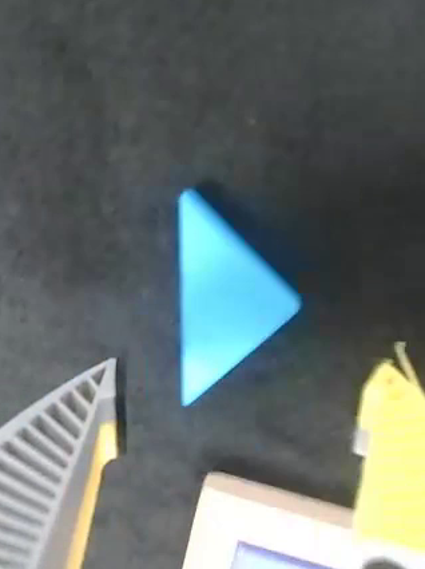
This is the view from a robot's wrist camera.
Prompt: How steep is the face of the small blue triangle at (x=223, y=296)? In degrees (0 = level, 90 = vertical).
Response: 1 degree

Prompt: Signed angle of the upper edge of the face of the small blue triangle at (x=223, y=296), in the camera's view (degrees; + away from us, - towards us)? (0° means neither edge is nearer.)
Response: -11

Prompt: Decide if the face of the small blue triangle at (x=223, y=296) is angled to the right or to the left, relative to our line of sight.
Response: left

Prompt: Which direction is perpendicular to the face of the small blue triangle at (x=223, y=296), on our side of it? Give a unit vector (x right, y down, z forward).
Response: [-0.19, 0.17, -0.97]

